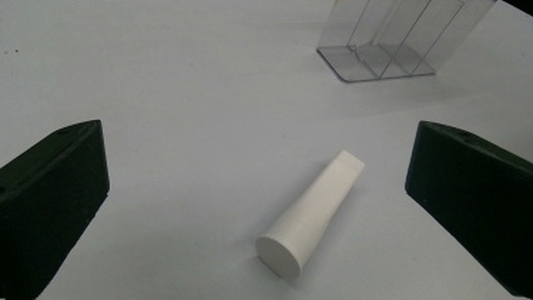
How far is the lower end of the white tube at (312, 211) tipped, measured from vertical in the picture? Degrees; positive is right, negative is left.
-36

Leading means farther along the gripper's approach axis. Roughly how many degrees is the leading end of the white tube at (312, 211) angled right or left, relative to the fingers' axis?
40 deg right

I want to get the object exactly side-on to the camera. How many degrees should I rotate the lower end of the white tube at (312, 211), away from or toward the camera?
turn it 41 deg away from the camera

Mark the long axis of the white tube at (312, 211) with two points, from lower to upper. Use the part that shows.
(270, 268) and (353, 155)

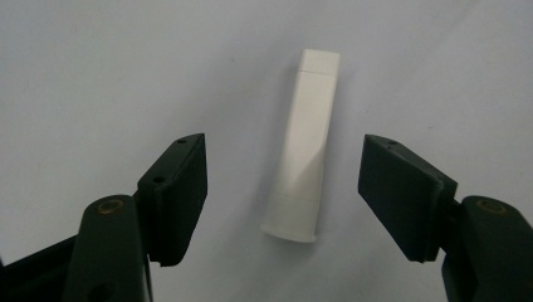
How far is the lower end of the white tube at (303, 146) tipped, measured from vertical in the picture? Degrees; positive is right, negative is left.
-9

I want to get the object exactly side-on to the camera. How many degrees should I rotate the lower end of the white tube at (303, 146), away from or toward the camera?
turn it 11 deg away from the camera

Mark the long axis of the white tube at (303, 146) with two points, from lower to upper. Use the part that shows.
(288, 239) and (319, 50)

